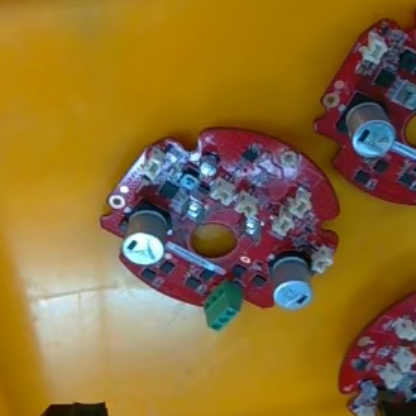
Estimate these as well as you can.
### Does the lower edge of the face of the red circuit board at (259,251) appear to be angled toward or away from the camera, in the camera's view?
away from the camera

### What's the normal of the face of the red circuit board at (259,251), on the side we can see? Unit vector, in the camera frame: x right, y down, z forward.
[-0.05, 0.58, -0.81]

